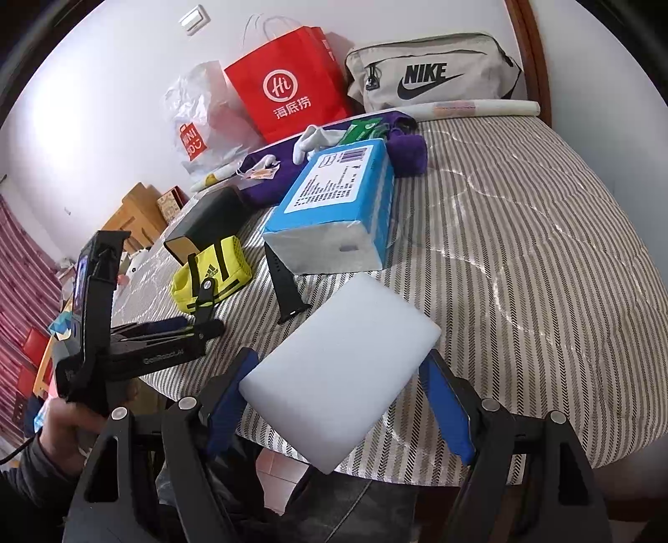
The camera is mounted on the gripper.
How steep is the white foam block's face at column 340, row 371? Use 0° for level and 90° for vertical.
24°
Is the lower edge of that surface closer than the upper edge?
yes
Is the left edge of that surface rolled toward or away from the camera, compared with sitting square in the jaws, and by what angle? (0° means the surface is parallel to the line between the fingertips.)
toward the camera by 3°
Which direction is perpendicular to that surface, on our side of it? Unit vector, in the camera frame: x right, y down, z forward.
[0.04, -0.59, -0.80]
